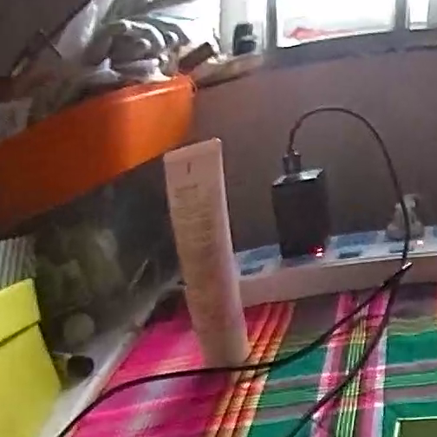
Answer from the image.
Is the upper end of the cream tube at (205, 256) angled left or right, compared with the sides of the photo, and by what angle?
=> Left by 10 degrees
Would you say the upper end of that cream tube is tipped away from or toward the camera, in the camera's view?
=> Toward
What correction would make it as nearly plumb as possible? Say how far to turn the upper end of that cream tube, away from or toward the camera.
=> Turn it toward the camera by 5 degrees
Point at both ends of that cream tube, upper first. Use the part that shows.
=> (192, 144) and (229, 367)
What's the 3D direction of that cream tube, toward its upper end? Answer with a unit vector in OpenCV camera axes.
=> x=-0.21, y=-0.97, z=-0.12
